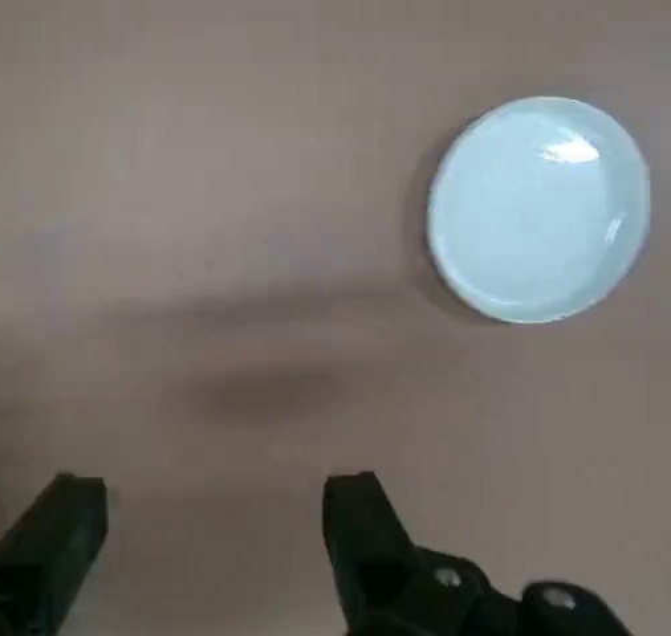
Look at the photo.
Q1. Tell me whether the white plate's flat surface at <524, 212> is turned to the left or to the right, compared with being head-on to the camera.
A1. to the right

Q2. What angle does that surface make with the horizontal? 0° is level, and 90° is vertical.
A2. 0°

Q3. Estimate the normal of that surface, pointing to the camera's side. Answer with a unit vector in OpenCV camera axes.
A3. [0.20, 0.16, -0.97]

